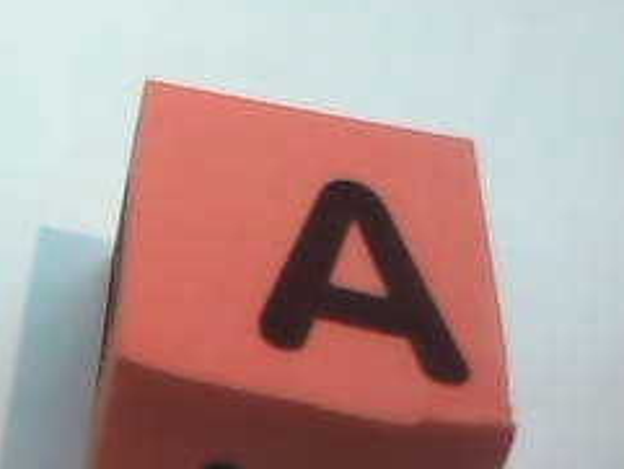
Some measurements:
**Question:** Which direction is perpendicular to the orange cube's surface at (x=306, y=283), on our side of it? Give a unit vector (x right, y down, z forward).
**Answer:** x=0.22, y=-0.58, z=-0.79

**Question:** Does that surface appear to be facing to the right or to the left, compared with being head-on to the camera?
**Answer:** Right.

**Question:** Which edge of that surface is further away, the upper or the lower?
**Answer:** Upper.

